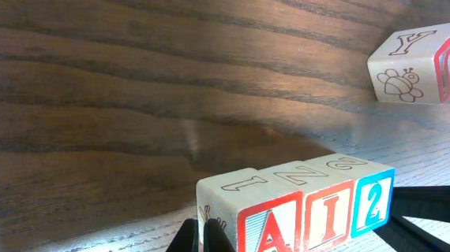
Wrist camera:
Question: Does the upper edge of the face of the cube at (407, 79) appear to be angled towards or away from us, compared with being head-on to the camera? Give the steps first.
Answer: Normal (right, down, forward): [-0.72, 0.61, -0.33]
Result: Towards us

